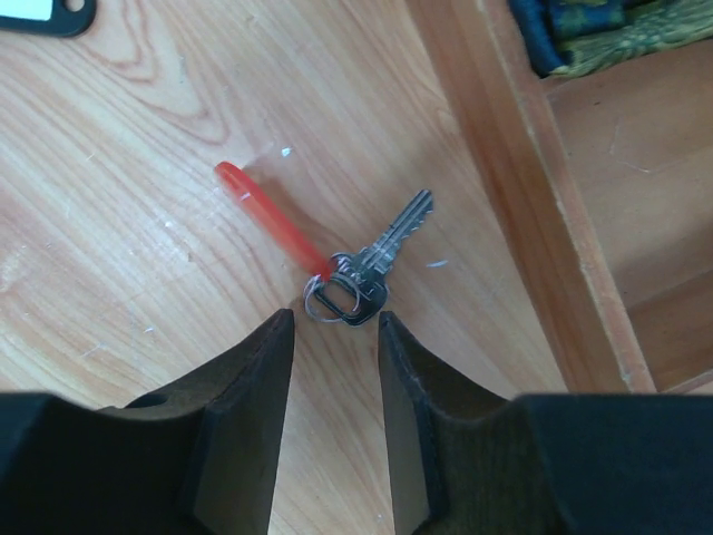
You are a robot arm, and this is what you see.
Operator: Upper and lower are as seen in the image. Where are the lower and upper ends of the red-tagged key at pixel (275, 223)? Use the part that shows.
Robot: (328, 279) and (219, 163)
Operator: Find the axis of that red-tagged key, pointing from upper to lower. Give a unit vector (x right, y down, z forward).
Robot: x=0.67, y=0.73, z=0.12
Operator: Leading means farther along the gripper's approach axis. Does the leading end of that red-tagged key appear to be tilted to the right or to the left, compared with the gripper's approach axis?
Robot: To the left
